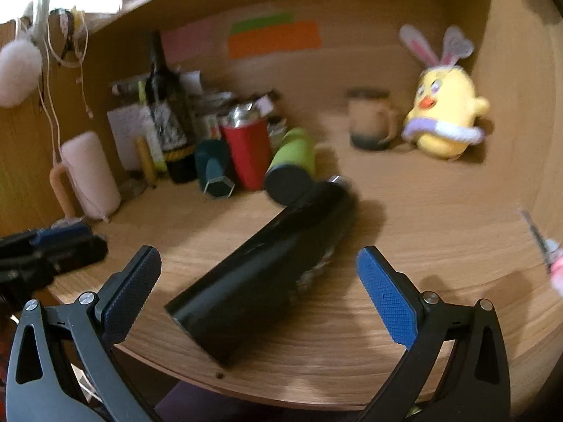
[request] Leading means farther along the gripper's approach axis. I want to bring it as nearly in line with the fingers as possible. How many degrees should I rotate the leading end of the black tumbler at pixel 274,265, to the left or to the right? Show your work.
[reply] Ends: upper 349,182; lower 192,340
Axis, lower to upper (right, down, forward): x=0.61, y=-0.55, z=0.57
Fingers: x=-0.10, y=-0.37, z=0.93
Result: turn it 45° left
